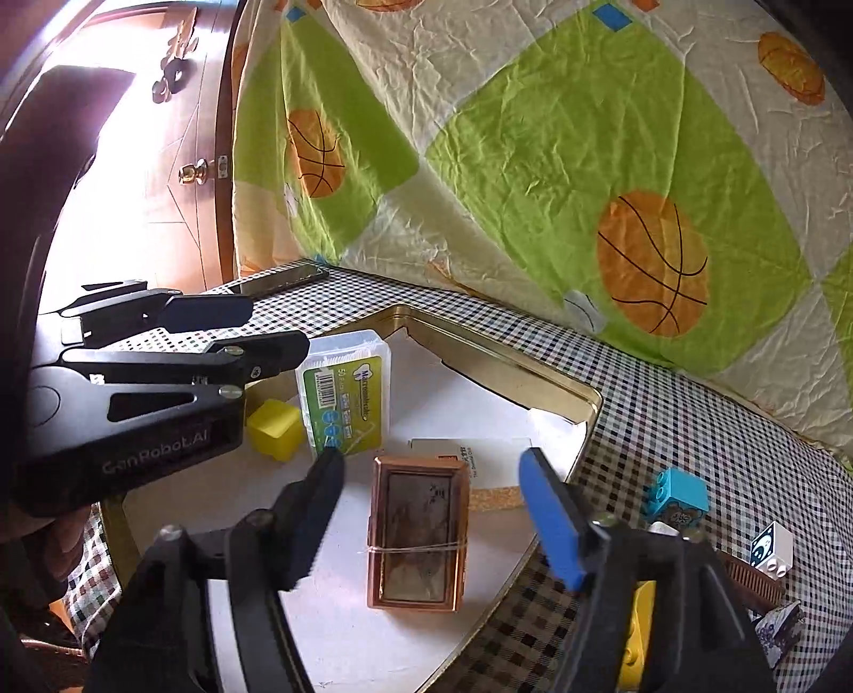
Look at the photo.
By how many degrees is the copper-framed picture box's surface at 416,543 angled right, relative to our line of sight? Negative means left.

-2

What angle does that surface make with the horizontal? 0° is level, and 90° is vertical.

25 degrees

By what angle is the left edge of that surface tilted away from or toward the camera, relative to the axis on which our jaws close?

0 degrees

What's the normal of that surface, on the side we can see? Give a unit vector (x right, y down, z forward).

[-0.01, -0.59, -0.81]

